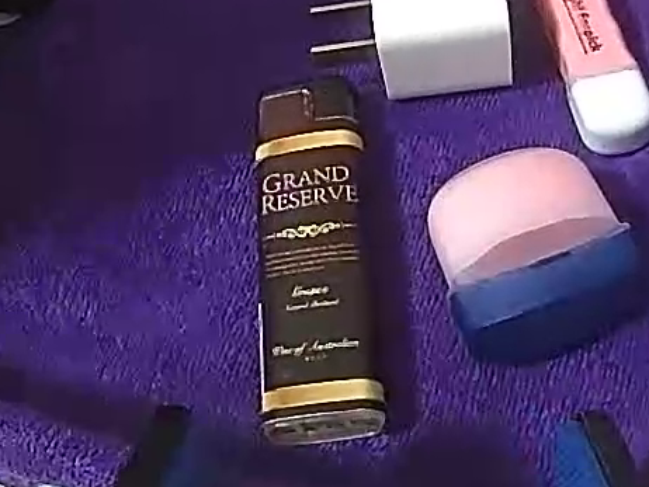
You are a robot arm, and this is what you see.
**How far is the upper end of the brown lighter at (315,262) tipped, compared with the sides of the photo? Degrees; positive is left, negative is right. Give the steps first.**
Ends: upper (306,80); lower (327,444)
Result: 3

